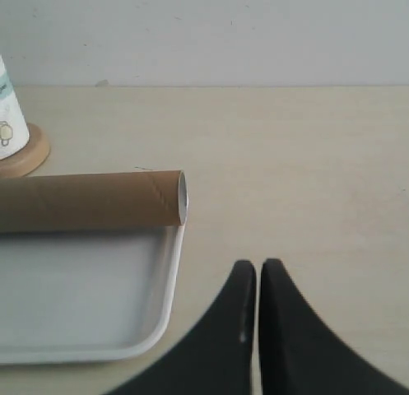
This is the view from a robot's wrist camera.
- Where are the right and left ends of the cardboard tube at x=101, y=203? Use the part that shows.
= x=187, y=201 and x=0, y=206
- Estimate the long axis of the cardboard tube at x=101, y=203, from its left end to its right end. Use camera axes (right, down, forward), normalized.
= x=0.99, y=-0.02, z=-0.11
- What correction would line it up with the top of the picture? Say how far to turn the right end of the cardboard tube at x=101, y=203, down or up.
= Turn it 2° down
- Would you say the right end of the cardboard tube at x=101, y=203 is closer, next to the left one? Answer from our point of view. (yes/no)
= Yes
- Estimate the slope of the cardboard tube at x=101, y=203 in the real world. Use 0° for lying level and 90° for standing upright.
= 1°
